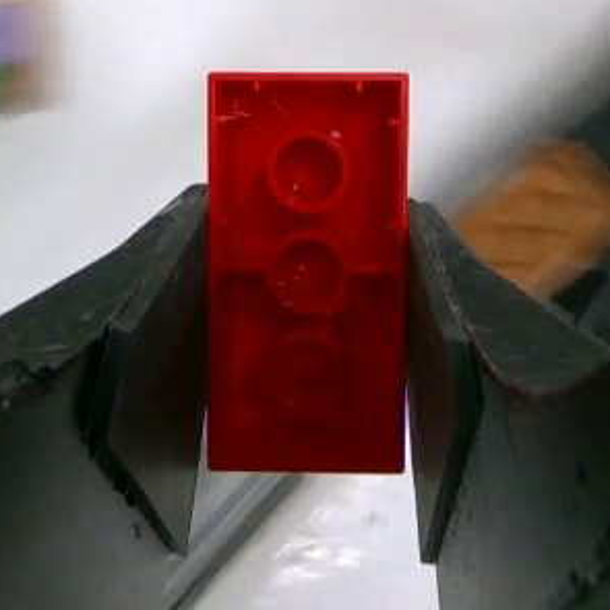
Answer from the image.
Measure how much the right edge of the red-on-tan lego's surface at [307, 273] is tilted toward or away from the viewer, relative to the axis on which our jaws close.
0 degrees
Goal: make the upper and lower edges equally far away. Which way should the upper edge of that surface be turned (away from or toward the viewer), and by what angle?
turn it away from the viewer by 7 degrees
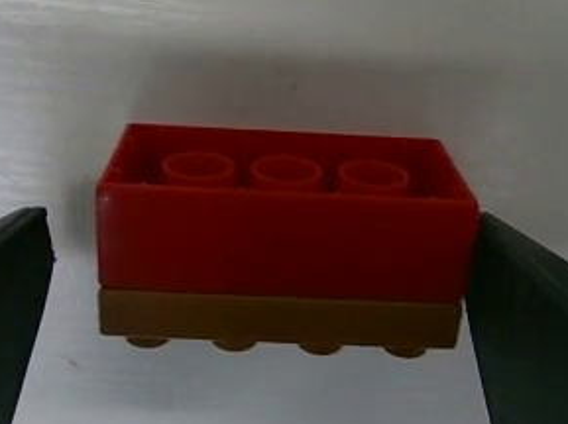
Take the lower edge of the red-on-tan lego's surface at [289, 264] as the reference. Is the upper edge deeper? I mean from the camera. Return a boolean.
false
